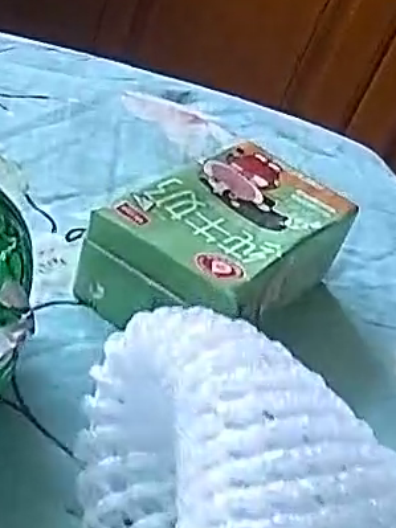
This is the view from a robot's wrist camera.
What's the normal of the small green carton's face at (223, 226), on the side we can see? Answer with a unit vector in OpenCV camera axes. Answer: x=0.25, y=-0.76, z=-0.60
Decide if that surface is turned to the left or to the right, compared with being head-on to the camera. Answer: Right.
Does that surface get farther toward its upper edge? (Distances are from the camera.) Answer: Yep.
